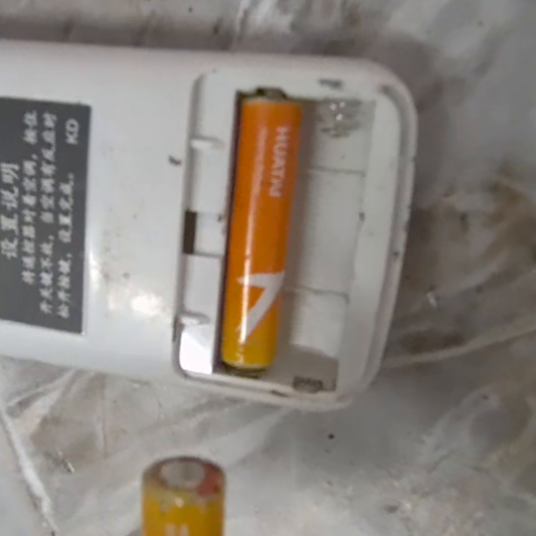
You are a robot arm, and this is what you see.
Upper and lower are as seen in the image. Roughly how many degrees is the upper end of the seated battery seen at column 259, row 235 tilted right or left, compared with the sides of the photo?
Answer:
Right by 4 degrees
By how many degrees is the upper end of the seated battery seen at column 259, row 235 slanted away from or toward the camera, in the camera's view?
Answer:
Toward by 9 degrees
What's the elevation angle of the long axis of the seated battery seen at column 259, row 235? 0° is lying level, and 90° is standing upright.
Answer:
0 degrees
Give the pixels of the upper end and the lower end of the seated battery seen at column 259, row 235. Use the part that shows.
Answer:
column 270, row 89 and column 249, row 373
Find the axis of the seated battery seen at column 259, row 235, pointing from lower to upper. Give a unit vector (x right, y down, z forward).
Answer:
x=0.08, y=-0.98, z=-0.19
